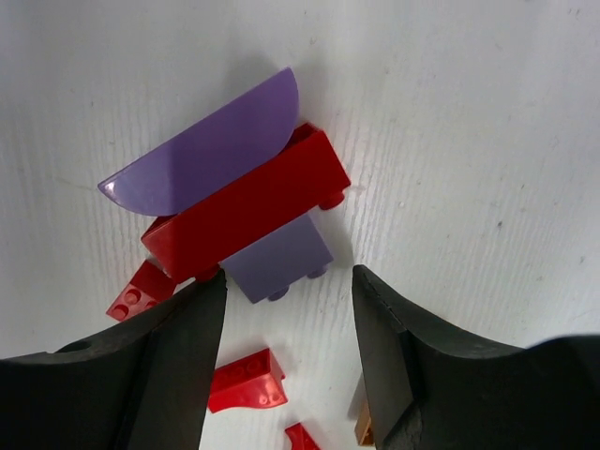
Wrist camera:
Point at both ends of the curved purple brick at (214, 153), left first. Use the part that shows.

(122, 217) and (304, 92)

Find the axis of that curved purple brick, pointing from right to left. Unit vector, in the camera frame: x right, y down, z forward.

x=-0.84, y=0.54, z=0.10

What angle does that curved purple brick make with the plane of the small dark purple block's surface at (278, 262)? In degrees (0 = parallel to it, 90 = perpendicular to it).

6°

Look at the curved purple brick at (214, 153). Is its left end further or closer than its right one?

further

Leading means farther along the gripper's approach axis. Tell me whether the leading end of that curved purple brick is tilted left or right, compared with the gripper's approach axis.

right

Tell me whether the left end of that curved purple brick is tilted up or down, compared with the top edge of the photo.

down

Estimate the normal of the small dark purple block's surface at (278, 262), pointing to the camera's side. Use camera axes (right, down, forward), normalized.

x=0.09, y=0.49, z=-0.87

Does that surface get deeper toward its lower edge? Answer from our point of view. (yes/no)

yes

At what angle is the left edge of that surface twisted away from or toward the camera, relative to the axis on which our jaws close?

5° toward the camera

